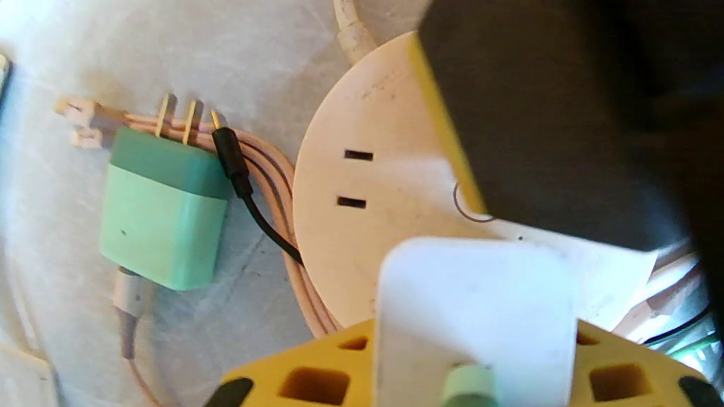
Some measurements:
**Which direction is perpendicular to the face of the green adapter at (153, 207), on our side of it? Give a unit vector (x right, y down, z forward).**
(-0.15, -0.03, -0.99)

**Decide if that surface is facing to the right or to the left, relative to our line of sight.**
left

